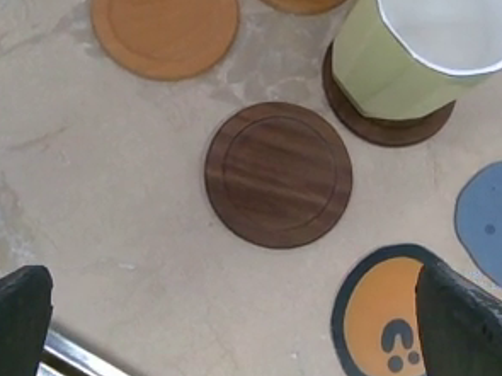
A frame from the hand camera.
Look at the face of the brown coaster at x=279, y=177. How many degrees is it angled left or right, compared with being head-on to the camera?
10 deg right

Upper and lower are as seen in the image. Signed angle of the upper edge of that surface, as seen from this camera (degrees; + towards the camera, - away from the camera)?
-11

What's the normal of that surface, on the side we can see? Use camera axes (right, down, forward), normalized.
[0.13, -0.17, -0.98]

